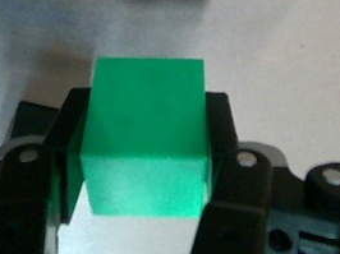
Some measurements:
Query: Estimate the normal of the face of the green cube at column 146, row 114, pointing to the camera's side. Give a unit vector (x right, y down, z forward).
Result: x=0.04, y=-0.49, z=-0.87
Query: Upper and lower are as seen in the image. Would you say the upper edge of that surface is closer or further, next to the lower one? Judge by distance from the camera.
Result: Further
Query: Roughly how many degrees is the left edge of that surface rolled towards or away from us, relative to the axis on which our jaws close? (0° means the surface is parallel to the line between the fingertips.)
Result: 4 degrees towards us
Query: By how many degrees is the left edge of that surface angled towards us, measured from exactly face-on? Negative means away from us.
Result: 1
